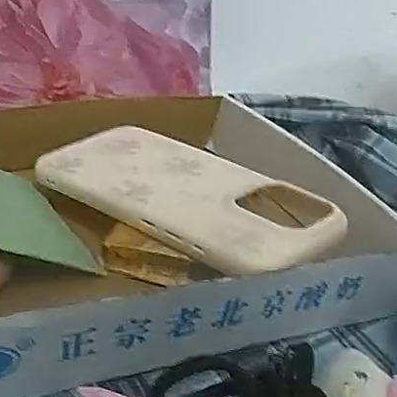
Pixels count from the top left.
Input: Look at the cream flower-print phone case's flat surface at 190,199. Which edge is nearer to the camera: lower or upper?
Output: The lower edge.
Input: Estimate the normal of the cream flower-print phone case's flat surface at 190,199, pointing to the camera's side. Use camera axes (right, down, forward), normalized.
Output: x=0.05, y=-0.88, z=-0.47
